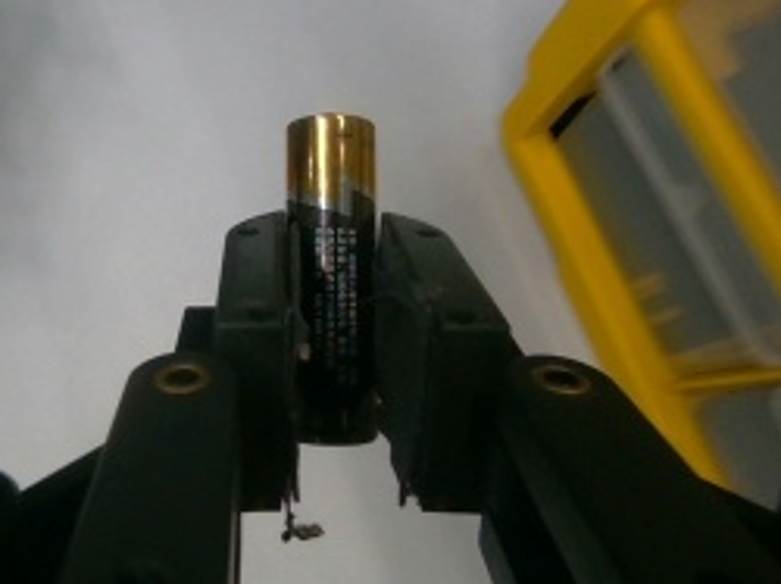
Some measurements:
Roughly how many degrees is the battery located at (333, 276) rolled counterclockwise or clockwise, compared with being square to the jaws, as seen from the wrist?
0°
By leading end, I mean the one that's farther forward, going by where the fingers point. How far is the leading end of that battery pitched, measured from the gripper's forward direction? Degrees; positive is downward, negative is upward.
-71
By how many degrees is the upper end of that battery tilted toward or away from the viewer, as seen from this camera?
Toward the viewer by 3°
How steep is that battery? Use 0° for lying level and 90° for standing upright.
16°
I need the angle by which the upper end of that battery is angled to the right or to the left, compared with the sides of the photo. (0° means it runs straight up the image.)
0°
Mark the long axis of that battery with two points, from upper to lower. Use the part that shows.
(333, 113) and (333, 442)
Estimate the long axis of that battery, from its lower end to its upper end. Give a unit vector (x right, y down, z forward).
(0.00, -1.00, -0.07)
